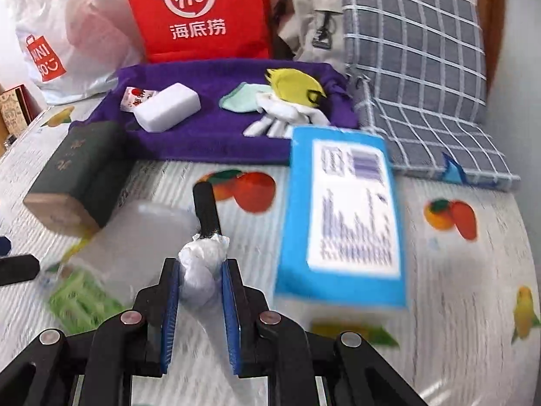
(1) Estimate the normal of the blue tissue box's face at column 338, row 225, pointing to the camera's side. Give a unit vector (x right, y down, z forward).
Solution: x=0.01, y=-0.58, z=-0.81
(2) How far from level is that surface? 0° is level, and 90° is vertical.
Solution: 2°
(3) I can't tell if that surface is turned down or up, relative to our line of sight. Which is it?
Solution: Up
